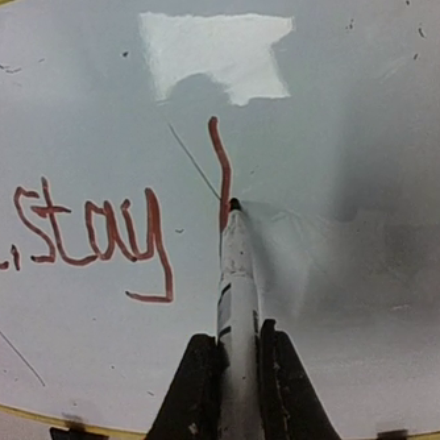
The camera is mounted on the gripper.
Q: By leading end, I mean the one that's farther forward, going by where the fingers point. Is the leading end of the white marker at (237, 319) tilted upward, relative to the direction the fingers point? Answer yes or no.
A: no
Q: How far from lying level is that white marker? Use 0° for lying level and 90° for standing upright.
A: 33°
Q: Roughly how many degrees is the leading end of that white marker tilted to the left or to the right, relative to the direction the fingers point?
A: 1° left
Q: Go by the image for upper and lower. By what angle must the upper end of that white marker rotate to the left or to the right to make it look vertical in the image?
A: turn it 1° right
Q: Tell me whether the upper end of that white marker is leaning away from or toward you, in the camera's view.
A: away
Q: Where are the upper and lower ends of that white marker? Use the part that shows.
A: (234, 199) and (241, 439)
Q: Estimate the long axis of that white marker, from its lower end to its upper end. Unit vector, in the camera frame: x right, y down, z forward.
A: (0.02, -0.43, 0.90)
